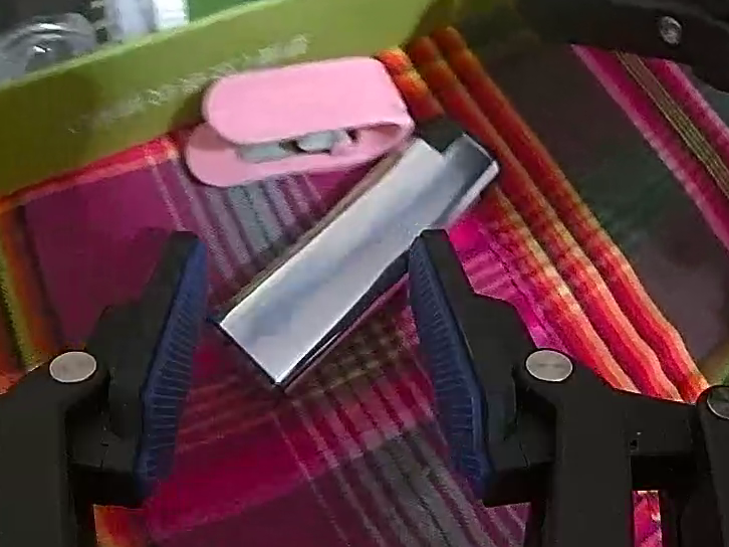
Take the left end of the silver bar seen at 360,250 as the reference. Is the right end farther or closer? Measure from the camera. Farther.
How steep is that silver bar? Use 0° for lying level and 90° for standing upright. 1°.
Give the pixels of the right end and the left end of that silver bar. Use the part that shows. 470,135 and 245,359
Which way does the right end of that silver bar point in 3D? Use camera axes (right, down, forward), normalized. x=0.64, y=-0.66, z=0.39
